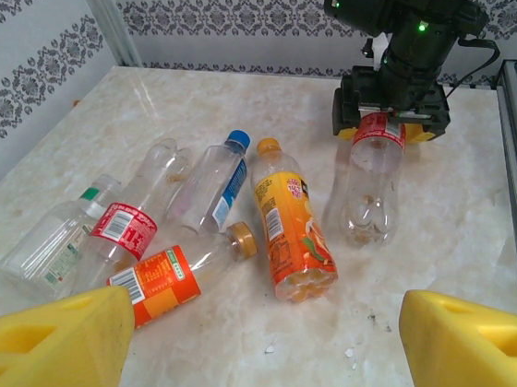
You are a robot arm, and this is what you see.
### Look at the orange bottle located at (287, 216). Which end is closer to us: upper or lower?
the lower end

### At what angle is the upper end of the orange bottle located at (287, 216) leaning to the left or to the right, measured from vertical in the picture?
to the left by 17°

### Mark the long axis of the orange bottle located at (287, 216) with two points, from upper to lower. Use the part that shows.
(264, 138) and (312, 298)

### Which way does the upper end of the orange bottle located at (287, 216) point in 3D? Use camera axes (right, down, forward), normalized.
x=-0.18, y=-0.74, z=0.65

